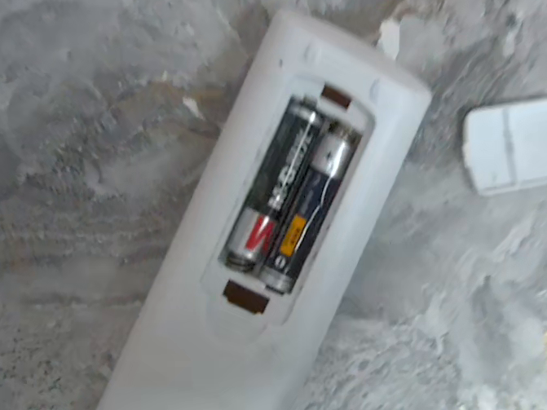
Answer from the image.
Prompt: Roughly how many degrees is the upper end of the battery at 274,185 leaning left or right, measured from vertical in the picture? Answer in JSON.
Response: {"direction": "right", "degrees": 24}

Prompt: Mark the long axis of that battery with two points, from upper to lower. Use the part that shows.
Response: 312,100 and 236,269

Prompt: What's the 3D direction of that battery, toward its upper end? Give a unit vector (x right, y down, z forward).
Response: (0.43, -0.90, -0.01)

